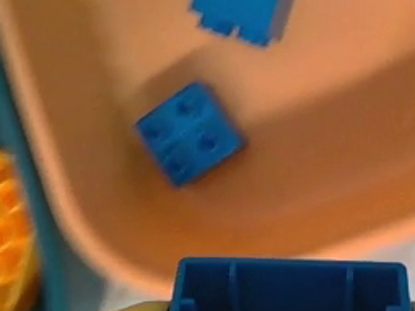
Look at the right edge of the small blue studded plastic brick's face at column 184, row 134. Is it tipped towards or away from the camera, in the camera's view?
Towards

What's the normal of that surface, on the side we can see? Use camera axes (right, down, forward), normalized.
[-0.25, 0.04, -0.97]

